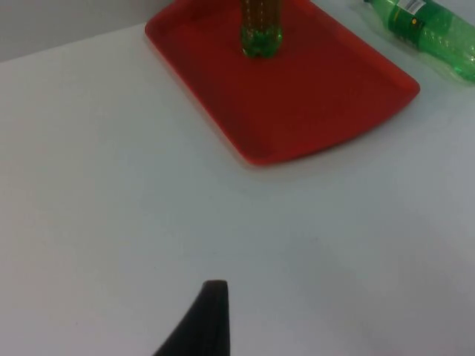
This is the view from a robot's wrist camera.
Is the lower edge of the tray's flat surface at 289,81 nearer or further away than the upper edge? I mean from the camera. nearer
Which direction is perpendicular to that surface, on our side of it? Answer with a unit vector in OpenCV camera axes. x=-0.04, y=-0.65, z=-0.76
